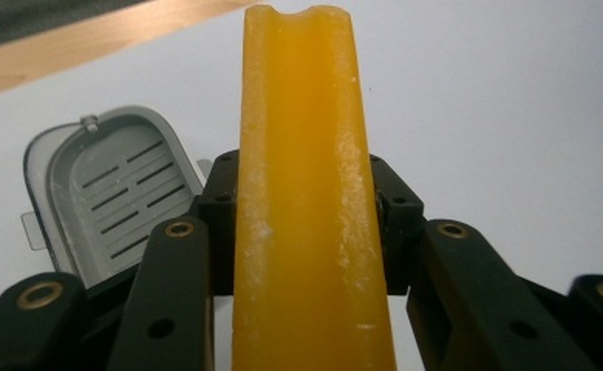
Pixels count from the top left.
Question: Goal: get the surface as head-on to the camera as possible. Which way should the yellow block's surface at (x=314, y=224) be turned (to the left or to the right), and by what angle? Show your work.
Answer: Normal (right, down, forward): (0.06, -0.36, -0.93)
Result: Turn it 6° to the left.

